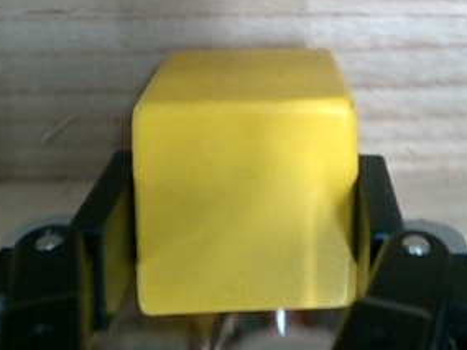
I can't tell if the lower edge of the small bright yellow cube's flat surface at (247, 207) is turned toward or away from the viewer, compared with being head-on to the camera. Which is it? away from the viewer
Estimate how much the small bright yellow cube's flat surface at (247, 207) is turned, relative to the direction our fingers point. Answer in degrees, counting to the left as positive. -1
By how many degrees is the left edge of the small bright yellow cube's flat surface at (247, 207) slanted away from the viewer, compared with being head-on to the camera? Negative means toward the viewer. 2
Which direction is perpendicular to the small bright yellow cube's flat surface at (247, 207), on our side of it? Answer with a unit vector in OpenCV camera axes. (-0.06, 0.35, -0.93)
